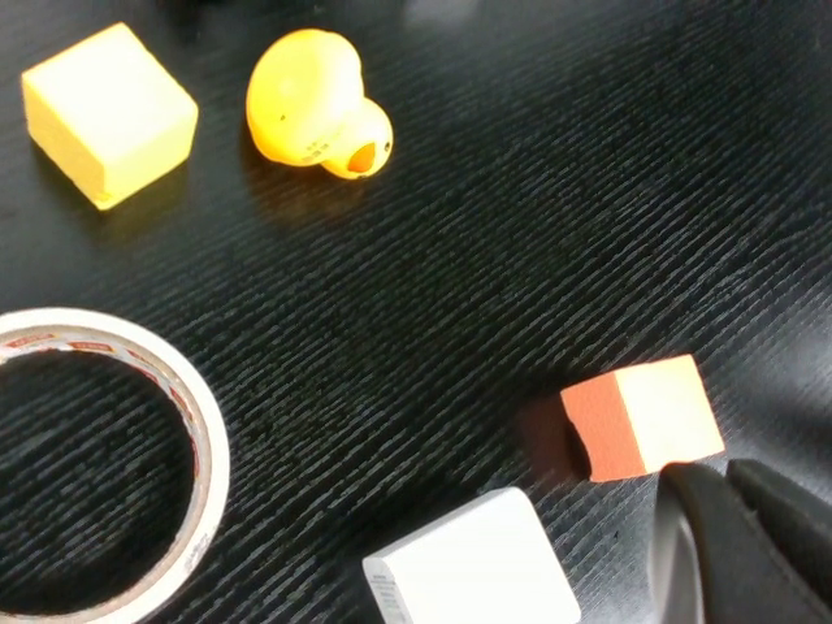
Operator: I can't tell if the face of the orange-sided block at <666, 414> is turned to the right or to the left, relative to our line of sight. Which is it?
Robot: Right
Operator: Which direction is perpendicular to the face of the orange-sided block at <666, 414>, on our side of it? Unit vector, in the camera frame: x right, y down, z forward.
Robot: x=0.37, y=-0.26, z=-0.89
